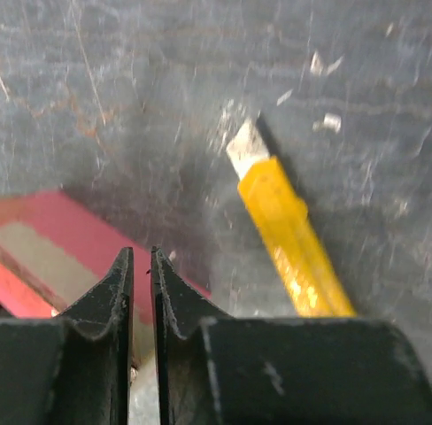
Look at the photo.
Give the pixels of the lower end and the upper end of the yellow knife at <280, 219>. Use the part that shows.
<329, 323> and <234, 125>
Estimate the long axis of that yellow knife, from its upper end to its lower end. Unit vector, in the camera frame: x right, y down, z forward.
x=0.42, y=0.91, z=0.01
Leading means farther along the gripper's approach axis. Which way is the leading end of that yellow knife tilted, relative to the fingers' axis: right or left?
left
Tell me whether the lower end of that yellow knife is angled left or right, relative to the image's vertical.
right
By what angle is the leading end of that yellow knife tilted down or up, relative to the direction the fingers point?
35° up
